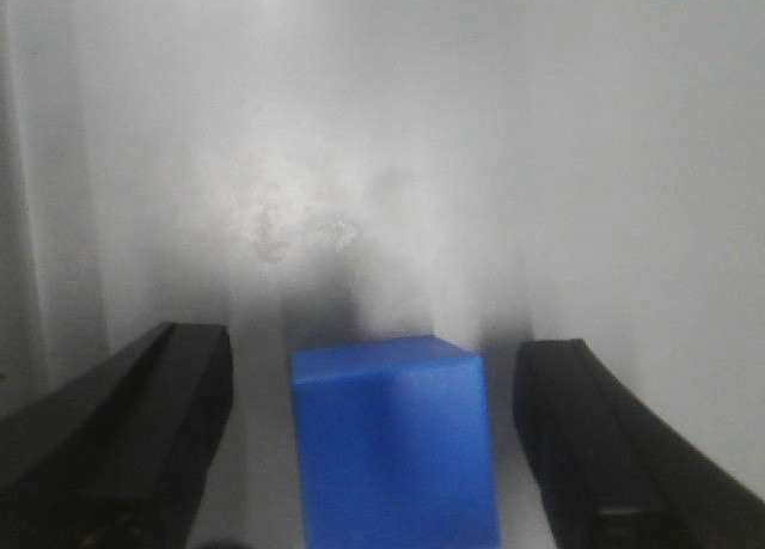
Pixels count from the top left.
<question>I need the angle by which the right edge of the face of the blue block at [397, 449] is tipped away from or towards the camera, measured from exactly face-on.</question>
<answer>away by 12°</answer>
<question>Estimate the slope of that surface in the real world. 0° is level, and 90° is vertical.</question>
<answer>1°</answer>
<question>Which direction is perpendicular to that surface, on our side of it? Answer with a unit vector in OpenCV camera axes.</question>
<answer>[0.18, -0.02, -0.98]</answer>
